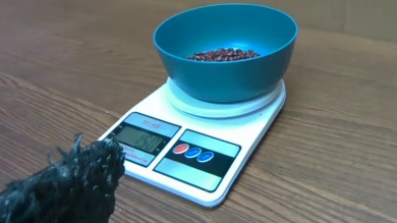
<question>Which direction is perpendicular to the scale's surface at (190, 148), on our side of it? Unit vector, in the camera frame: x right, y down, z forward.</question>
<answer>[-0.17, -0.72, -0.67]</answer>
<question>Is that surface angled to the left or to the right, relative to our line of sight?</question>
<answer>left</answer>
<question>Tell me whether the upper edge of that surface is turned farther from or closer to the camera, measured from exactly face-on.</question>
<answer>farther</answer>
